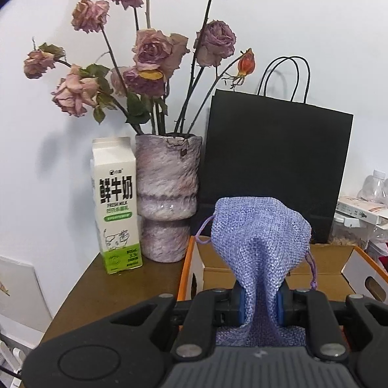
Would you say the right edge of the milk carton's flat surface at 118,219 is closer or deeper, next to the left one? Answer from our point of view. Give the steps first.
Normal (right, down, forward): (0.49, 0.25, -0.84)
Result: Deeper.

